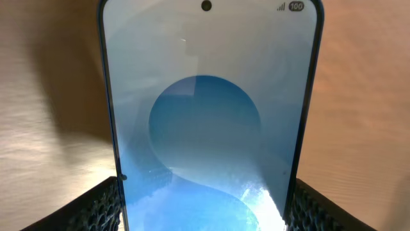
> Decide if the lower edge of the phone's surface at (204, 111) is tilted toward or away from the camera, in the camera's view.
away
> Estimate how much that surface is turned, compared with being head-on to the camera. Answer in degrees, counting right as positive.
-2
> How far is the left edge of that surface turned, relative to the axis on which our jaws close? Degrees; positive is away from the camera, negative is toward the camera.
1
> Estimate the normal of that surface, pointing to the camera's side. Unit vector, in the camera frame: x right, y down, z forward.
[-0.03, 0.29, -0.96]
